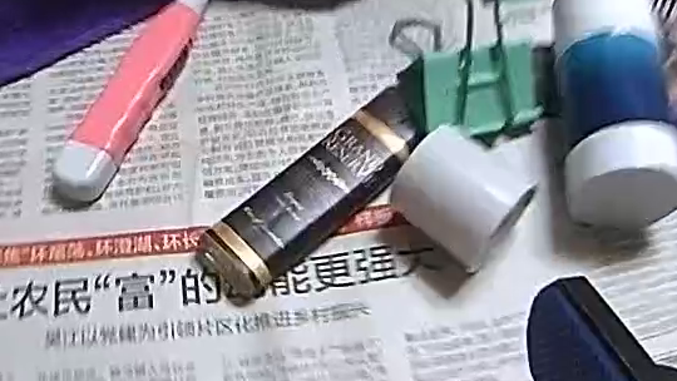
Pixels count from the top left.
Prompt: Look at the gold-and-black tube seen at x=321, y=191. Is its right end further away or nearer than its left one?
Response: Further away.

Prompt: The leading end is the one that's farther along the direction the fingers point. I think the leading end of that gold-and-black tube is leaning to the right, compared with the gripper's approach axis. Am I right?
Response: Yes.

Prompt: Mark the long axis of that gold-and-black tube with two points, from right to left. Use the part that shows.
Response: x=424, y=94 and x=215, y=285

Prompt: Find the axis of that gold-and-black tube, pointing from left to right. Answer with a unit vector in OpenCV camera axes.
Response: x=0.68, y=-0.63, z=0.38

